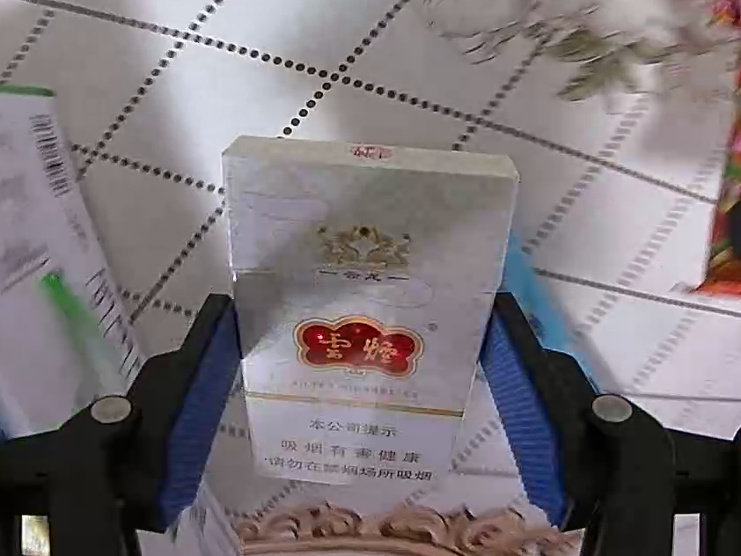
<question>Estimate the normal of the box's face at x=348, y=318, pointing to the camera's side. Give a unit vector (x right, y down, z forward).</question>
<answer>[-0.07, 0.56, -0.82]</answer>
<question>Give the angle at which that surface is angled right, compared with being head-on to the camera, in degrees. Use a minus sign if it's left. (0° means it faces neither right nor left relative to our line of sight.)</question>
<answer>-8</answer>
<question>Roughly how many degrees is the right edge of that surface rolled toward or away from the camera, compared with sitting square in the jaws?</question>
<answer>Toward by 6 degrees.</answer>
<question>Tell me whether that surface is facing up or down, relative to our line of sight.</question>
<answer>Down.</answer>
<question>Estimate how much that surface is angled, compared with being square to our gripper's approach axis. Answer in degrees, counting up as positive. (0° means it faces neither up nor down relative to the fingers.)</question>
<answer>-7</answer>
